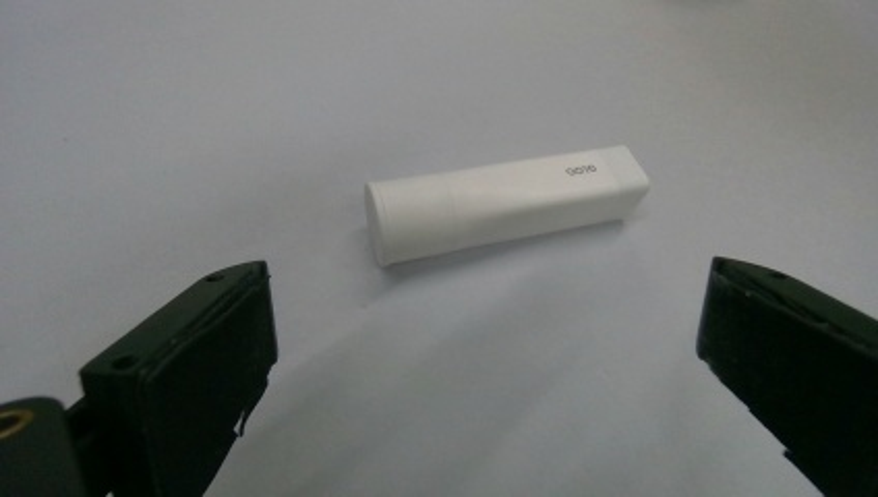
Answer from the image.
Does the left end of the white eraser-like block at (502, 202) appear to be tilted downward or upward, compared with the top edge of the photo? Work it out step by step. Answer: Ends: left (369, 226); right (646, 176)
Result: Downward.
